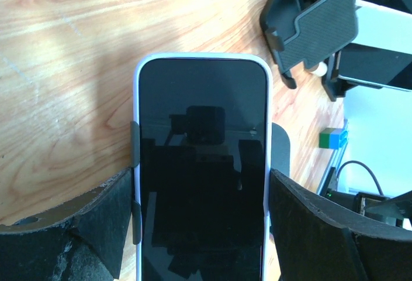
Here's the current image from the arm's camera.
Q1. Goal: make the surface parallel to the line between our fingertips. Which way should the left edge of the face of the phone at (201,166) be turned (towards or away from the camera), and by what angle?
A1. Turn it 2 degrees away from the camera

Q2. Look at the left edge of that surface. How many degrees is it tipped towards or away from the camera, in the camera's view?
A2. 2 degrees towards the camera

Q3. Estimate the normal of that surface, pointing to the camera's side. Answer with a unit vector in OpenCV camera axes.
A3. [0.05, 0.06, -1.00]

